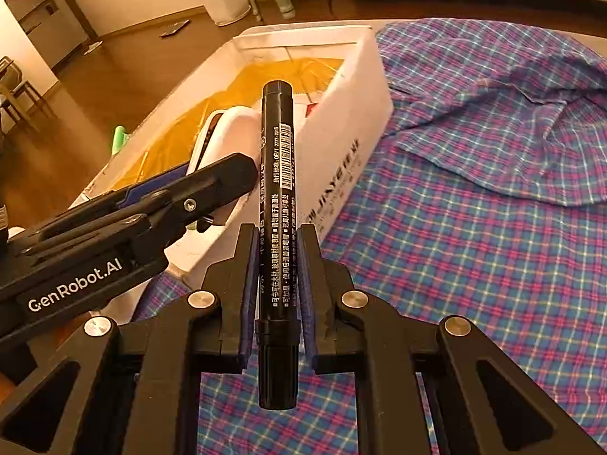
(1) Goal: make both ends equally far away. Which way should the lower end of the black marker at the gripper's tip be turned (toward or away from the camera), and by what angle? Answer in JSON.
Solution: {"turn": "away", "degrees": 15}
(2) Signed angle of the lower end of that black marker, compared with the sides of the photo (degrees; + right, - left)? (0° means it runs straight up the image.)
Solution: 0
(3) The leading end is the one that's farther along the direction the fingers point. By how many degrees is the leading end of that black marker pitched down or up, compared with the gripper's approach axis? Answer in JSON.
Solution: {"direction": "up", "degrees": 47}
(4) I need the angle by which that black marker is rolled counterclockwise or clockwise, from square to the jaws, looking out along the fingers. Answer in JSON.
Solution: {"direction": "none", "degrees": 0}
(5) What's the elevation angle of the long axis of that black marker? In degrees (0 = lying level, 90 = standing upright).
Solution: 18°.
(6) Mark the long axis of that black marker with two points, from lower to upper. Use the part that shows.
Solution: (278, 410) and (276, 80)
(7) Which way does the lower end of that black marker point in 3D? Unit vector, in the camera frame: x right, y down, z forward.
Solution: [0.03, 0.97, -0.25]
